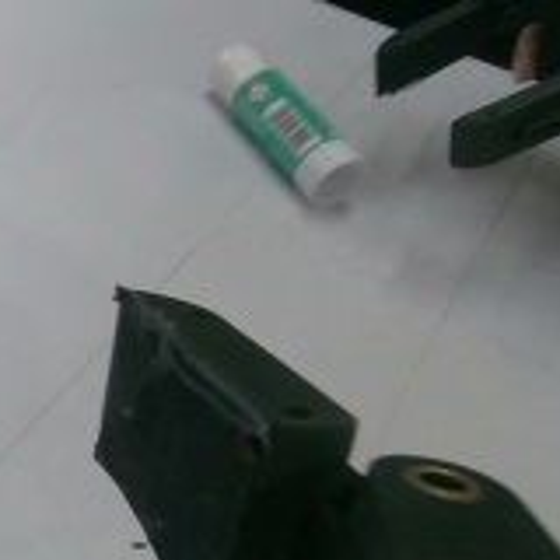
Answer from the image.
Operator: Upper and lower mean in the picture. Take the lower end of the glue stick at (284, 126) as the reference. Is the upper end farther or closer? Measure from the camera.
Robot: Farther.
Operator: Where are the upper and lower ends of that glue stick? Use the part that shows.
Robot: (219, 56) and (350, 196)
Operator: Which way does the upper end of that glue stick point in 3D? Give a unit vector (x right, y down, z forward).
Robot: (-0.50, -0.70, 0.50)
